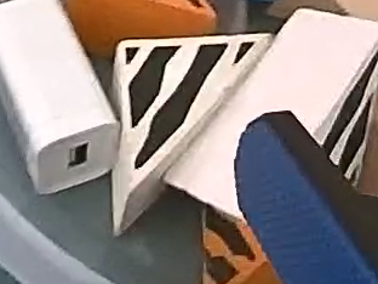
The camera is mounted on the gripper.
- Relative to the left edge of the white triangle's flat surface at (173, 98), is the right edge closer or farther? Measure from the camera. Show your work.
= Normal (right, down, forward): (0.16, -0.47, -0.87)
Result: Farther
